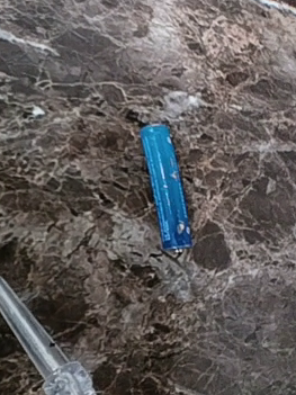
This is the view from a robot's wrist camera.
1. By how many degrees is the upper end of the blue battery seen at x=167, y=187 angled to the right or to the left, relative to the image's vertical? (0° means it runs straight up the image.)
Left by 12 degrees.
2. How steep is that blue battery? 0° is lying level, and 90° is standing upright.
0 degrees.
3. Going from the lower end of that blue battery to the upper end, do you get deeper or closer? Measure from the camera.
Deeper.
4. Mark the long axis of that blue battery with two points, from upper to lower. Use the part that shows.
x=152, y=124 and x=178, y=250
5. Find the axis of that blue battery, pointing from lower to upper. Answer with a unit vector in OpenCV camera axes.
x=-0.18, y=-0.97, z=0.16
